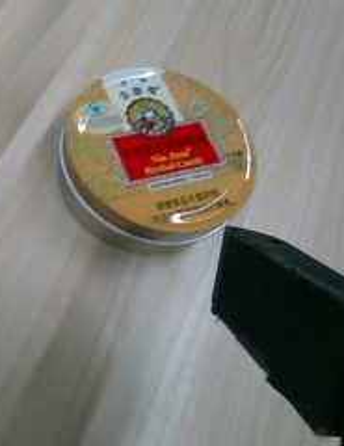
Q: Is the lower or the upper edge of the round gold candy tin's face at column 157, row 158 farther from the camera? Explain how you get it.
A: Normal (right, down, forward): x=0.39, y=-0.39, z=-0.83
Result: upper
